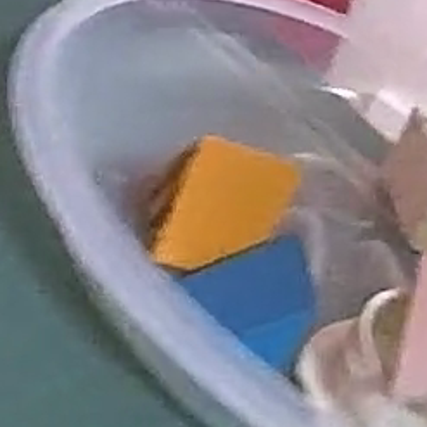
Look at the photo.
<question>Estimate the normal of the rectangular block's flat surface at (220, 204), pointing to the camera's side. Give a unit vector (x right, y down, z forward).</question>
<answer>x=0.13, y=0.57, z=-0.81</answer>
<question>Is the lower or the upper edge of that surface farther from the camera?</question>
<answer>lower</answer>
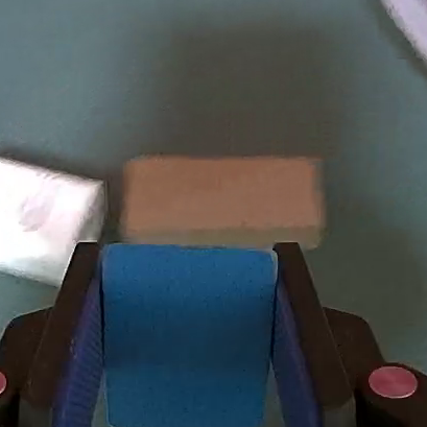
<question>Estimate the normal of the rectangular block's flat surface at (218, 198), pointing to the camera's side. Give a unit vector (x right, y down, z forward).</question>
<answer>x=0.02, y=-0.50, z=-0.87</answer>
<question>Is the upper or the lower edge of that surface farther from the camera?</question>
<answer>upper</answer>
